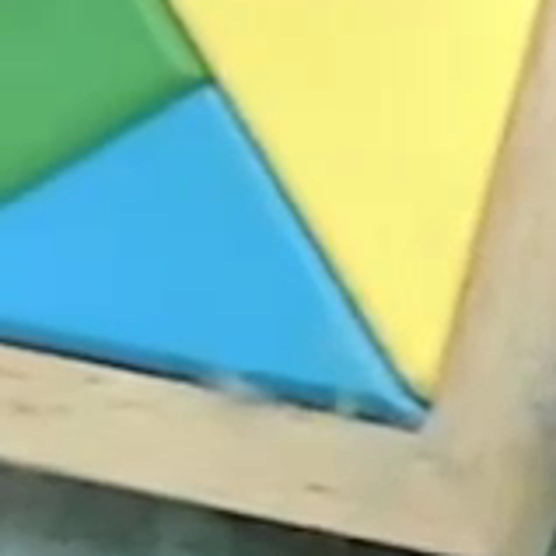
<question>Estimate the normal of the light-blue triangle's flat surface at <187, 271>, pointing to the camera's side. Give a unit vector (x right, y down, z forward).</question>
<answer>x=-0.42, y=-0.25, z=-0.87</answer>
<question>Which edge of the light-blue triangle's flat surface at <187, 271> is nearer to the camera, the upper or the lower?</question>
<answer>lower</answer>
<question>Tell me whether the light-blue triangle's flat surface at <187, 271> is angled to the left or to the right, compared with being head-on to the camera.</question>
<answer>left</answer>
